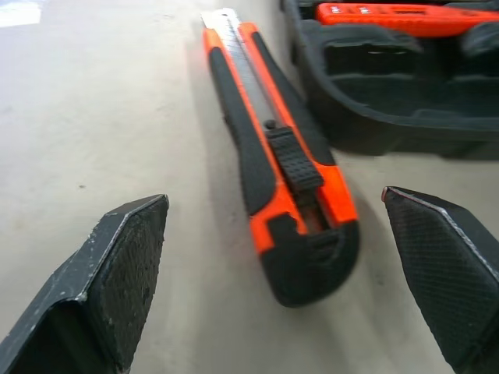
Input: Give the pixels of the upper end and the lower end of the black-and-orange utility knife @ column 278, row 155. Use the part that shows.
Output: column 220, row 6 and column 333, row 295
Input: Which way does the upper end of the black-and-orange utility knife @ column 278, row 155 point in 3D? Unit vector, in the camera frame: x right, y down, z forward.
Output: x=-0.25, y=-0.82, z=0.51
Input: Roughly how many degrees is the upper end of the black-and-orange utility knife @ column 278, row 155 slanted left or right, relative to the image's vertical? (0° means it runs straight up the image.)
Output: left by 21 degrees
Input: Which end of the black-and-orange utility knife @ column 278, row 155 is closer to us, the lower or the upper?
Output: lower
